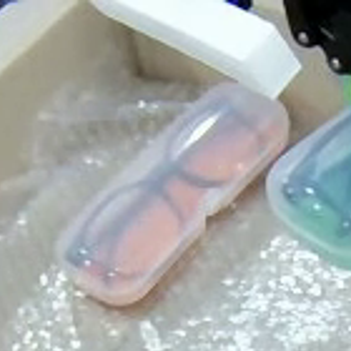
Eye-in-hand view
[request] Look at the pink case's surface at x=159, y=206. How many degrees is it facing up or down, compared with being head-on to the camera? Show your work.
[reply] Normal (right, down, forward): x=-0.03, y=-0.56, z=-0.83
Result: 32° up
